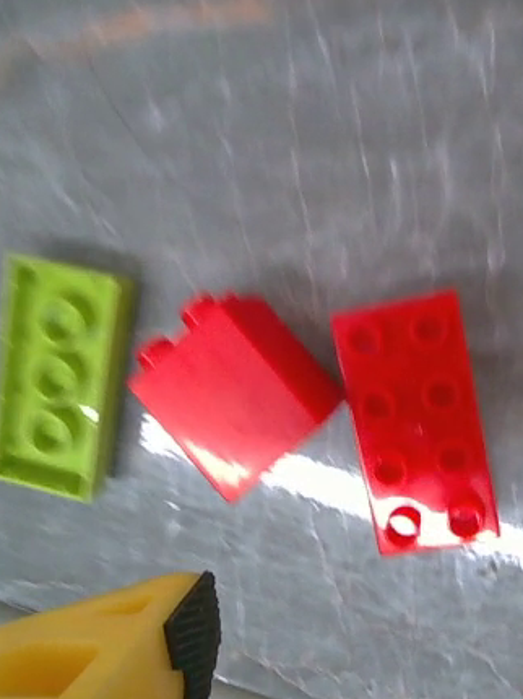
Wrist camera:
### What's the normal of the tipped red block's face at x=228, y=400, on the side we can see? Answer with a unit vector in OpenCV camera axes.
x=-0.31, y=0.12, z=-0.94

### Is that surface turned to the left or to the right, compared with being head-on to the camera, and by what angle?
to the left by 21°

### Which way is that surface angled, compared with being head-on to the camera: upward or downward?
downward

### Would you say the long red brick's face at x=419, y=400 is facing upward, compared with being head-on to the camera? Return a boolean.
false

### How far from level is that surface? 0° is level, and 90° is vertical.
2°

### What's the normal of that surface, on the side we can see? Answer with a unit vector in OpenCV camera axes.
x=-0.28, y=0.15, z=-0.95

